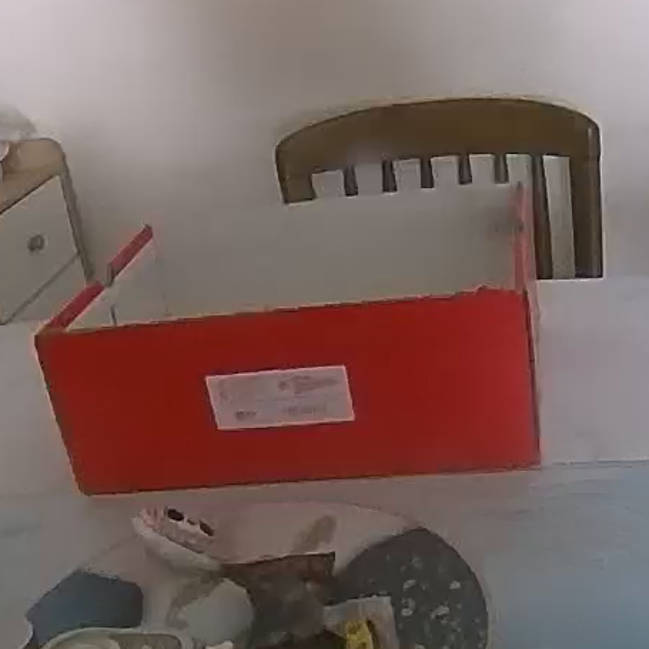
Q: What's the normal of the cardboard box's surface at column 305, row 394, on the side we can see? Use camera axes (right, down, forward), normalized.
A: [-0.17, 0.44, -0.88]
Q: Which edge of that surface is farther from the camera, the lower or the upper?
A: the lower edge
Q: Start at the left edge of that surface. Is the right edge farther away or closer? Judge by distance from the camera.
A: closer
